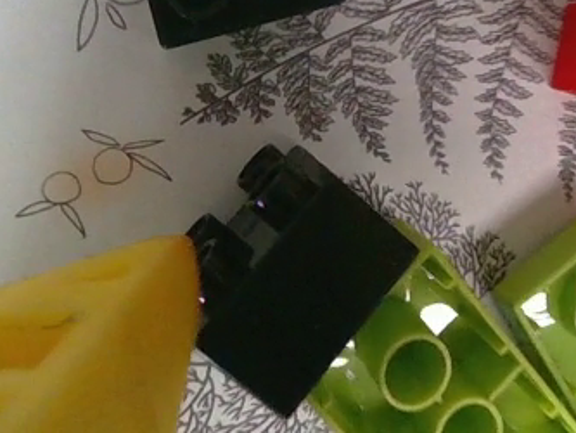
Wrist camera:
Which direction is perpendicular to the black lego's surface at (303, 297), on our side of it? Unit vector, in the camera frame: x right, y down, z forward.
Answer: [0.10, 0.23, -0.97]
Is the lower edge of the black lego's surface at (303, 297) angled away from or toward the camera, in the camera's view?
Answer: away from the camera
